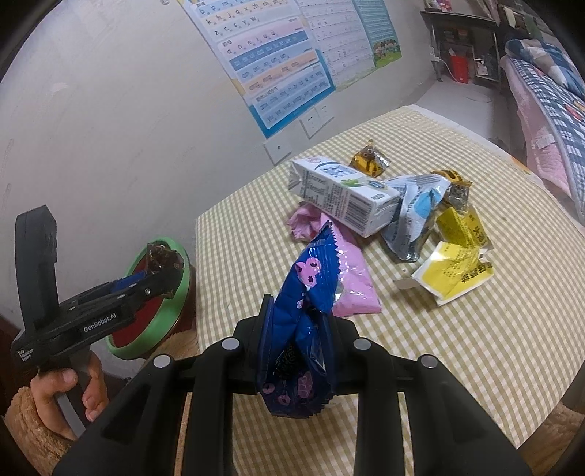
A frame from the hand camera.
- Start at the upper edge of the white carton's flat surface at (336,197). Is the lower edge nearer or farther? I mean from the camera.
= farther
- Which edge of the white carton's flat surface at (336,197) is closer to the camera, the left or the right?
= the right edge
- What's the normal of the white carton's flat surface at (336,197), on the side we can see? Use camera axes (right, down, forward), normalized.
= (-0.76, 0.32, -0.57)
